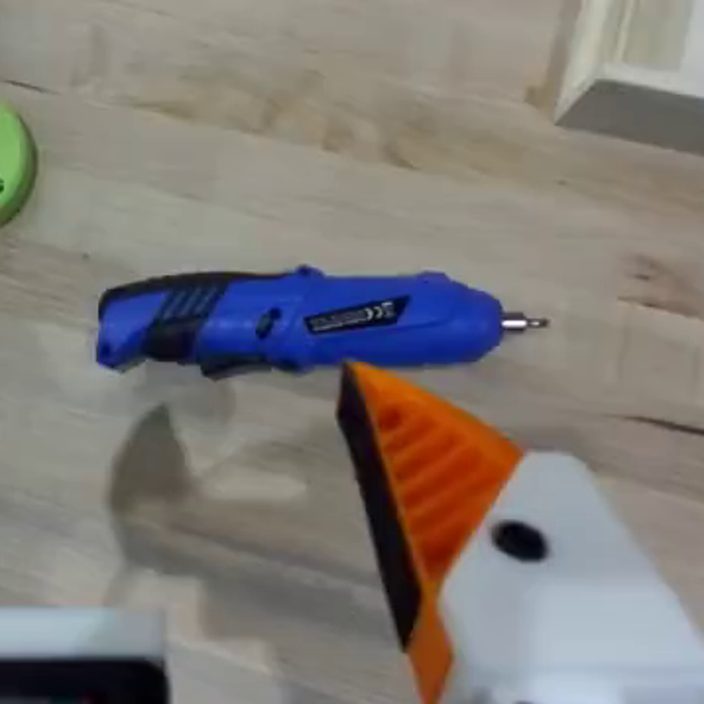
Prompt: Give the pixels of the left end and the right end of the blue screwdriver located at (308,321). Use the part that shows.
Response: (96,322) and (547,320)

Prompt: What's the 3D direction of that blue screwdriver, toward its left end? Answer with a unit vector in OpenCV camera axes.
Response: (-0.99, 0.00, -0.11)

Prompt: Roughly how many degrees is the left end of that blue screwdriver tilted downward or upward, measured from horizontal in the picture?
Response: 0 deg

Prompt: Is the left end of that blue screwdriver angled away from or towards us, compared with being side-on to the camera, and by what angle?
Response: 3 deg towards

